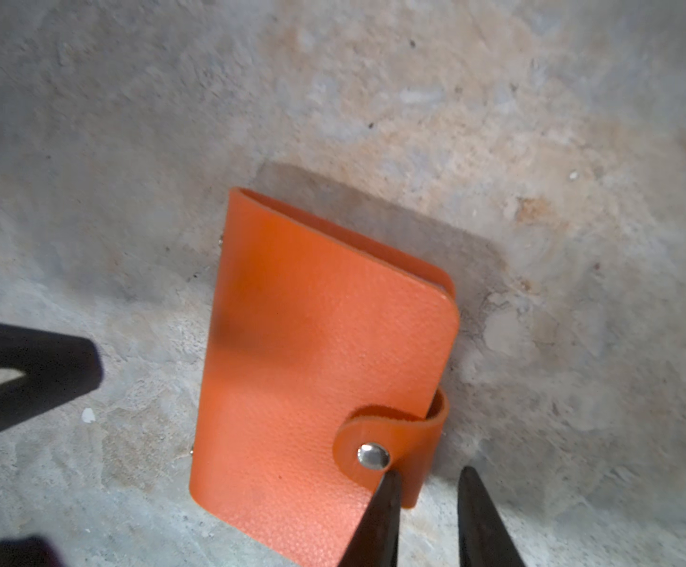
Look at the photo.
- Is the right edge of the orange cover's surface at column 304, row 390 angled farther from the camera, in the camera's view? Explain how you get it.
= Normal (right, down, forward): x=-0.47, y=0.18, z=-0.86
Result: No.
